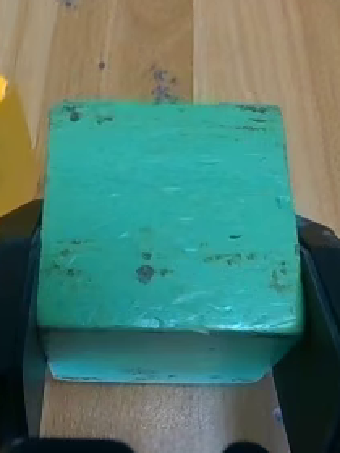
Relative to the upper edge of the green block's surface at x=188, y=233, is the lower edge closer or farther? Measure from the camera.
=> Closer.
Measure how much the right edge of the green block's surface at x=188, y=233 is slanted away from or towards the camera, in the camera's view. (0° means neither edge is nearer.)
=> Away by 6°.
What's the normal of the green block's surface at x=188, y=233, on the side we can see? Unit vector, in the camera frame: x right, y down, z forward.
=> x=0.07, y=-0.42, z=-0.90
